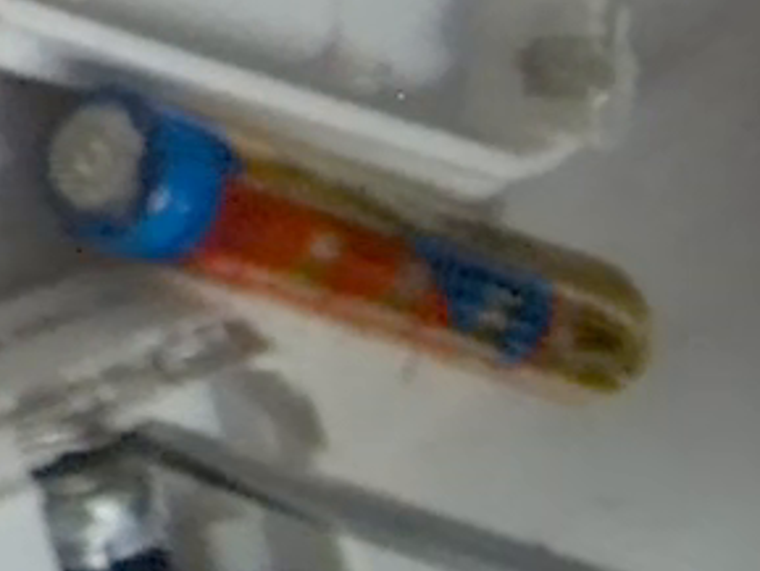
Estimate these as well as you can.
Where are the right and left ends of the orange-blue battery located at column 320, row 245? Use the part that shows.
column 647, row 363 and column 46, row 147
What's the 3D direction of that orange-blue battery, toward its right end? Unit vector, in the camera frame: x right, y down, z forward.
x=0.62, y=0.20, z=0.76
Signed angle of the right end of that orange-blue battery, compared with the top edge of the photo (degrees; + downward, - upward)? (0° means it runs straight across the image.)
20
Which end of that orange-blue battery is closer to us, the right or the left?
left
